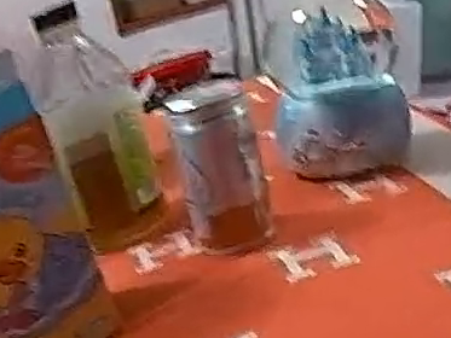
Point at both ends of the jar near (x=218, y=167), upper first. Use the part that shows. (x=198, y=82) and (x=239, y=253)
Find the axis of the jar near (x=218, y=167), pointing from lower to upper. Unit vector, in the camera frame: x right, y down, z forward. (-0.24, -0.93, -0.27)
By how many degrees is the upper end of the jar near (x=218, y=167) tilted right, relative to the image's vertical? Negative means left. -13
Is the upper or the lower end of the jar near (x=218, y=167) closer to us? The upper end
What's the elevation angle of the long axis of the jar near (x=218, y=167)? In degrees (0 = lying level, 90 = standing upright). 87°
